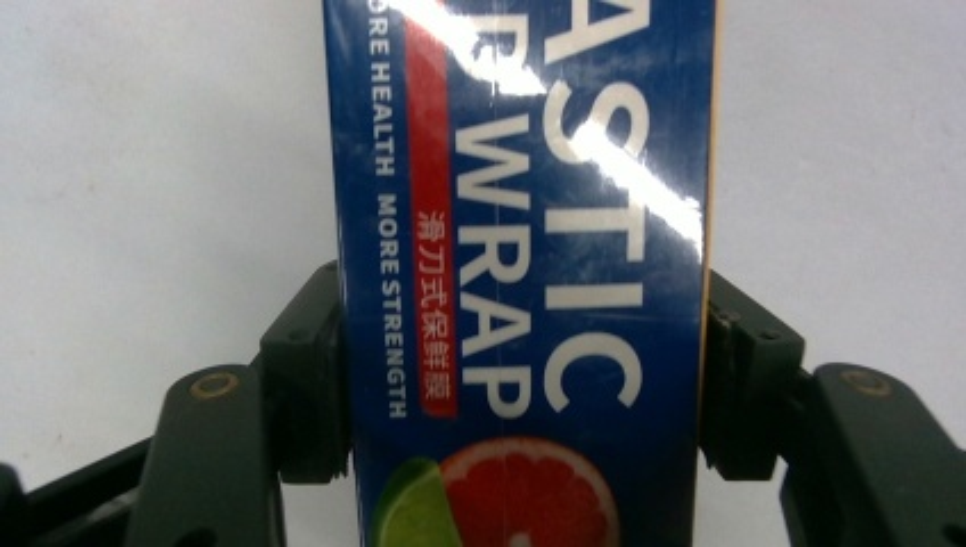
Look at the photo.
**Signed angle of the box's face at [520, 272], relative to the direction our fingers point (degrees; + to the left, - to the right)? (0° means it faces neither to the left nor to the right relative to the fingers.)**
-1

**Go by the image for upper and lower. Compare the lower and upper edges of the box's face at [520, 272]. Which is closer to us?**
Upper

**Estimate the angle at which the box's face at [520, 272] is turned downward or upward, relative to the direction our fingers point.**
Up by 9 degrees

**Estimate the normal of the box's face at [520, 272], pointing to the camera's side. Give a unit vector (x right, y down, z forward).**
(0.02, 0.15, -0.99)

